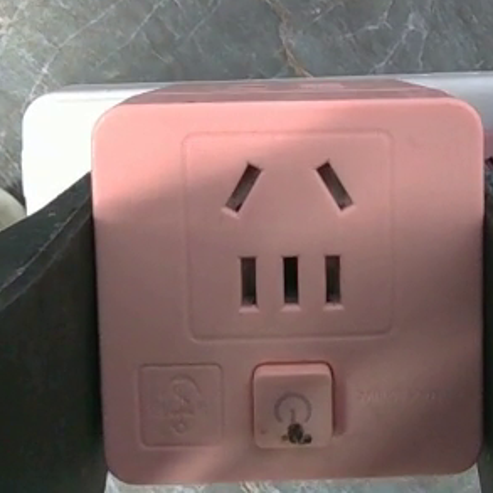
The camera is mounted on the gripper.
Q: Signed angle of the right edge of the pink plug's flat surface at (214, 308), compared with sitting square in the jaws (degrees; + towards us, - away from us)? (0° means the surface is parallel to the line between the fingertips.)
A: -2
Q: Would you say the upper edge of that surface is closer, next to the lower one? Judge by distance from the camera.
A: Yes.
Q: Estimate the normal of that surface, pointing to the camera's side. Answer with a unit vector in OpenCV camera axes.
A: (-0.05, 0.21, -0.98)
